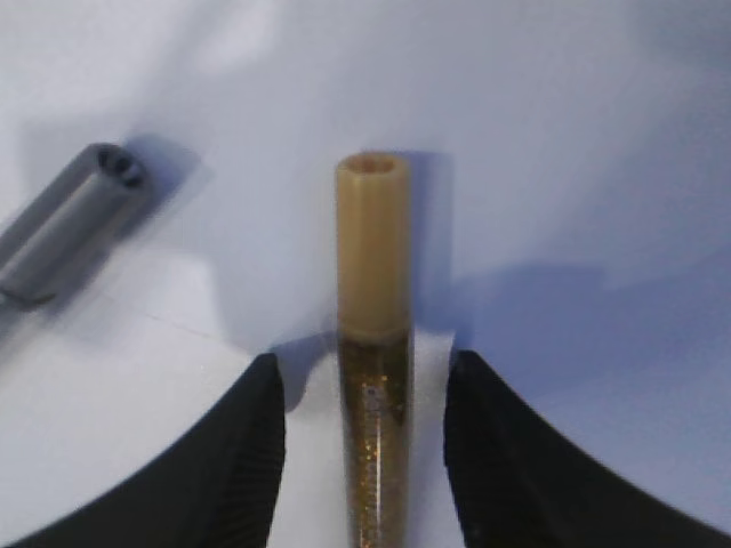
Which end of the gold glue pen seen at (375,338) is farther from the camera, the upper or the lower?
Lower.
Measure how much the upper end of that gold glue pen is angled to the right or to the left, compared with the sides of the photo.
1° left.
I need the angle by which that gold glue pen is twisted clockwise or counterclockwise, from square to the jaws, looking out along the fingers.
2° CCW.
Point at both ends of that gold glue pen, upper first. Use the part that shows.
(372,153) and (379,547)
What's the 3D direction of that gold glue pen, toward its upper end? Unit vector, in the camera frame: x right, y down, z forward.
x=-0.02, y=-0.88, z=-0.48
